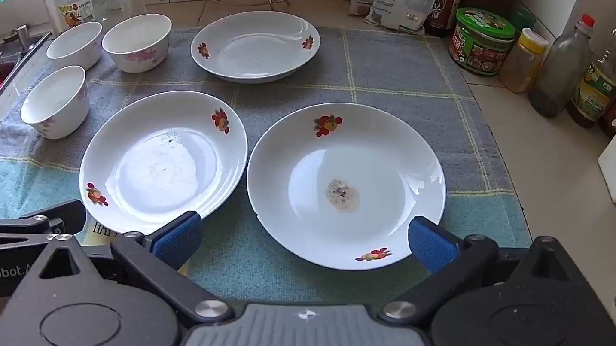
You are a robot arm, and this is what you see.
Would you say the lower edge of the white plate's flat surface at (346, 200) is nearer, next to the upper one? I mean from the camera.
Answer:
Yes
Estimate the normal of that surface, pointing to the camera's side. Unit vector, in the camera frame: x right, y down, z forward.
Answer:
(0.02, -0.59, -0.80)
